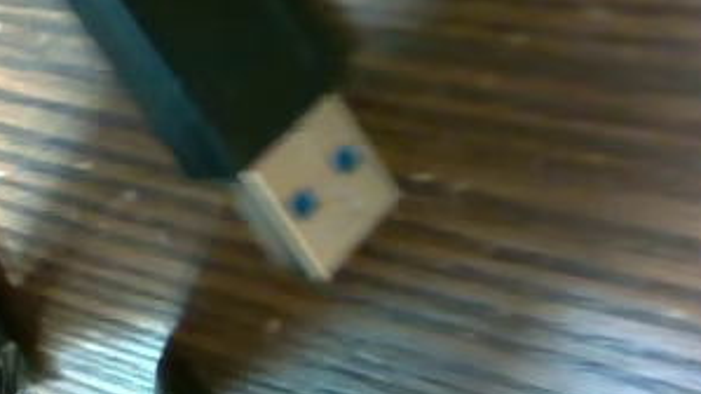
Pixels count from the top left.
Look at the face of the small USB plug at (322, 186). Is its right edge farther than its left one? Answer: Yes
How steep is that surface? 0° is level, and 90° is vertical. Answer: 41°
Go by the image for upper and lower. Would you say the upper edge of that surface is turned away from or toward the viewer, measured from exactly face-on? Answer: Toward the viewer
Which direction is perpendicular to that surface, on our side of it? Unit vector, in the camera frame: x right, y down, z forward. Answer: x=0.51, y=0.27, z=-0.81
